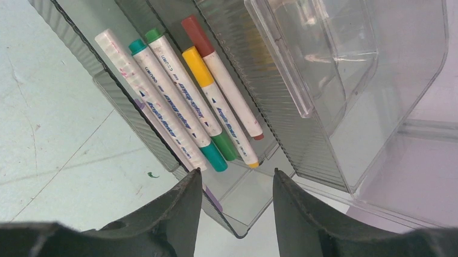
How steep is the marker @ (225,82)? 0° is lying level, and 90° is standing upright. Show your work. Ends: lower (260,139); upper (186,17)
Axis, upper to lower (right, down, forward): [0.50, 0.76, 0.42]
Up: [0.56, 0.11, -0.82]
Result: 1 degree
